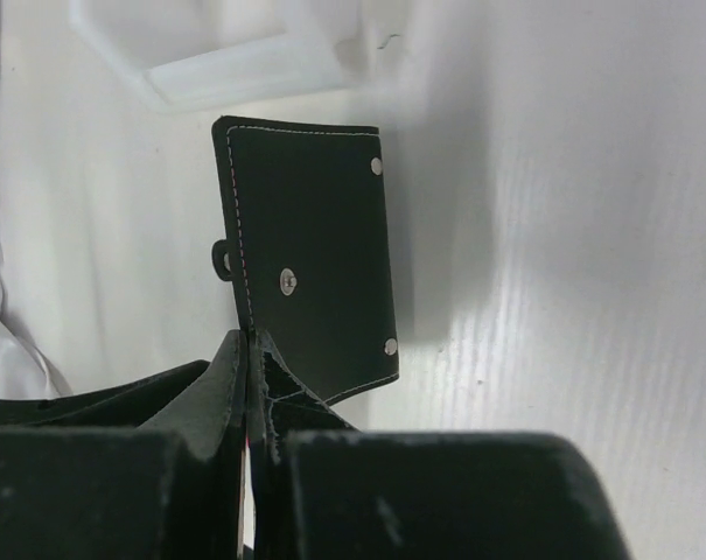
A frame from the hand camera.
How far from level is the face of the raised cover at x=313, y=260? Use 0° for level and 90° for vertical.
85 degrees

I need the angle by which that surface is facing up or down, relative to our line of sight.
0 degrees

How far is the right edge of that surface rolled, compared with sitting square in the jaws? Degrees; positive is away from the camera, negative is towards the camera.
43

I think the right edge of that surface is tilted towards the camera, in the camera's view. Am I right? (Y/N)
N

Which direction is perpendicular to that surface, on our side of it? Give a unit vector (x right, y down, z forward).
(0.81, 0.02, -0.59)

